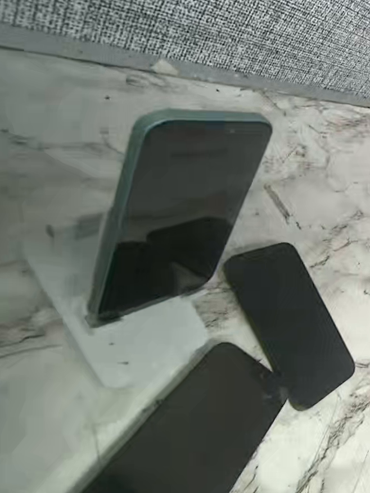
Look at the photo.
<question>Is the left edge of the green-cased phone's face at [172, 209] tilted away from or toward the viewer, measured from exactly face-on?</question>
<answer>toward</answer>
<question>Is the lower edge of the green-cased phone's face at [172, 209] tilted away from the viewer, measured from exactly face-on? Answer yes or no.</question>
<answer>yes</answer>
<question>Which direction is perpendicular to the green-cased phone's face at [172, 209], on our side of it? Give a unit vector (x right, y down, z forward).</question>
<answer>[0.51, 0.68, -0.52]</answer>
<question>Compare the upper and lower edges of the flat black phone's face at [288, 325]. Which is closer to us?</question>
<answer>the lower edge</answer>
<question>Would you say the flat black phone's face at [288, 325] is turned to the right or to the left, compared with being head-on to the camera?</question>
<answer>right</answer>
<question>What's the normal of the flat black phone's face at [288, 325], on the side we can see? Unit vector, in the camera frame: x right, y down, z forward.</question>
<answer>[0.29, -0.44, -0.85]</answer>
